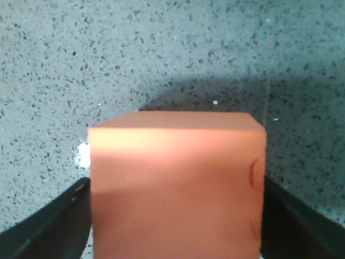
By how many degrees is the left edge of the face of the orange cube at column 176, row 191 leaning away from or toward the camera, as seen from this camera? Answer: Away by 5°
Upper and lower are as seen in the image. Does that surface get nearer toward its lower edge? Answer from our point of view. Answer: No
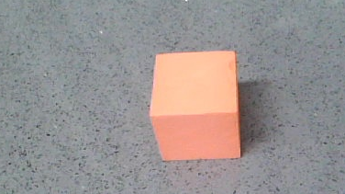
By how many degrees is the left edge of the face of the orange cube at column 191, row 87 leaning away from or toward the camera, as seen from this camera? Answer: Away by 8°
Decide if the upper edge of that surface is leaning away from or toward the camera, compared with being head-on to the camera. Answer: Away
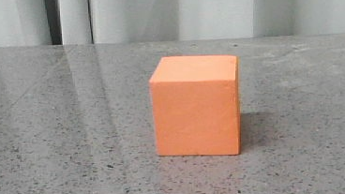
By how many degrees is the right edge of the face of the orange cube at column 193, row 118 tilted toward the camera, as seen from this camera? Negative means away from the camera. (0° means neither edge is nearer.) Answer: 5
